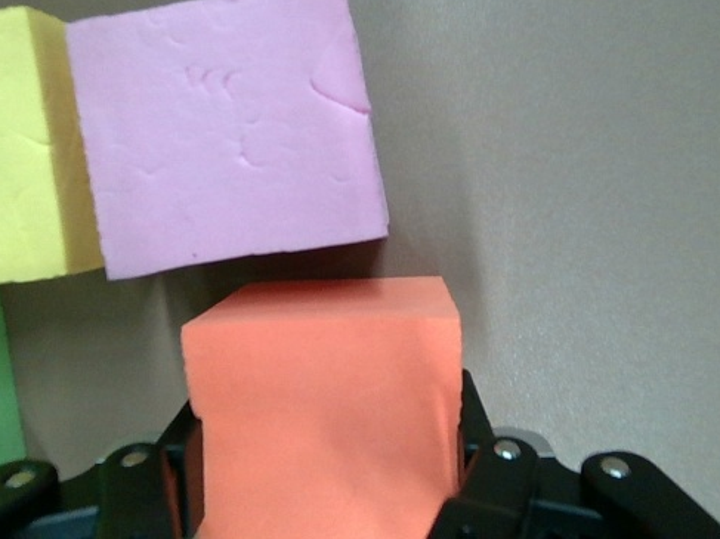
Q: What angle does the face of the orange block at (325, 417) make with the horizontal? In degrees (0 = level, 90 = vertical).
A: 3°
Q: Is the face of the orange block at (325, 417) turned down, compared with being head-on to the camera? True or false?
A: true
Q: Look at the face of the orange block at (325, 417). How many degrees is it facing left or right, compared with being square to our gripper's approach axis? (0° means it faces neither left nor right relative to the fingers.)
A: left by 3°
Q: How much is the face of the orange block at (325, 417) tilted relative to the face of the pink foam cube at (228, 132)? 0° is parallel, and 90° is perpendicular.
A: 4°
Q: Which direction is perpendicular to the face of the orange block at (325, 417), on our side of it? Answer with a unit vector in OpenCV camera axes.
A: (-0.07, 0.18, -0.98)
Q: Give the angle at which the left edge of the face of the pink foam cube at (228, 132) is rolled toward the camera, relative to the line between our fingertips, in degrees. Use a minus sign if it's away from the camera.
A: -2
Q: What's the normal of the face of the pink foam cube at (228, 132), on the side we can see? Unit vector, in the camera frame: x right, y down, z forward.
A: (-0.06, 0.11, -0.99)
